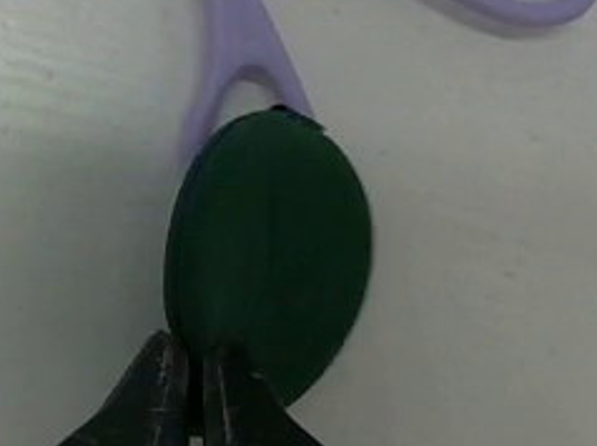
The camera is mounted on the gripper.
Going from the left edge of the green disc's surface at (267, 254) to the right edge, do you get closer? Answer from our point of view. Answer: No
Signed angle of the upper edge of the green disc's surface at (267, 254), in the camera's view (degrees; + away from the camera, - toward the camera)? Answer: -5
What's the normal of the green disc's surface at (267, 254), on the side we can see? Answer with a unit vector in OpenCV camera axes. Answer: (0.48, 0.05, -0.88)
